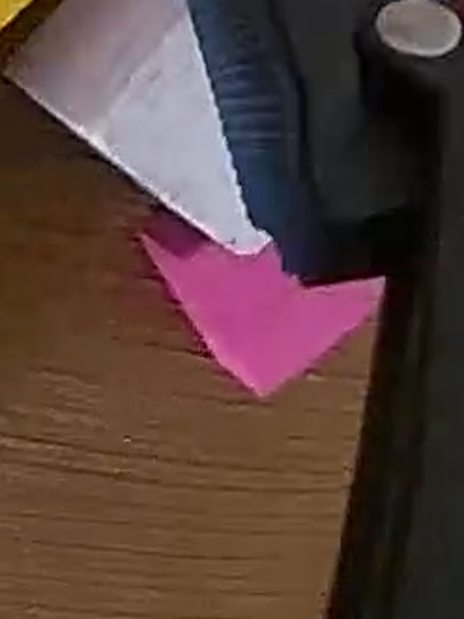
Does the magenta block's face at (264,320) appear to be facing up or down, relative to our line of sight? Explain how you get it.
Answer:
Normal (right, down, forward): [0.47, 0.41, -0.78]
Result: down
